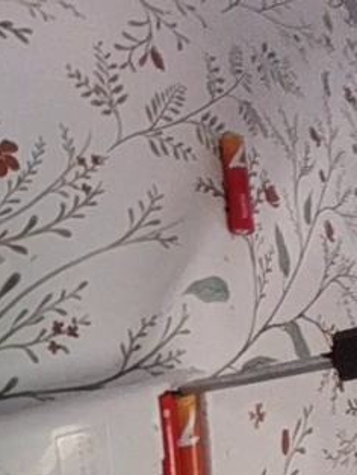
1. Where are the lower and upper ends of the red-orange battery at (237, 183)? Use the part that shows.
(241, 233) and (231, 133)
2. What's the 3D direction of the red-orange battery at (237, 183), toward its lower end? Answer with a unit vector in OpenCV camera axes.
(0.01, 0.94, -0.33)
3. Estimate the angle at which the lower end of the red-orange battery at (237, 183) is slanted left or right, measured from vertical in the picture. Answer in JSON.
{"direction": "right", "degrees": 6}
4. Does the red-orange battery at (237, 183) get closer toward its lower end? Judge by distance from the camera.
yes
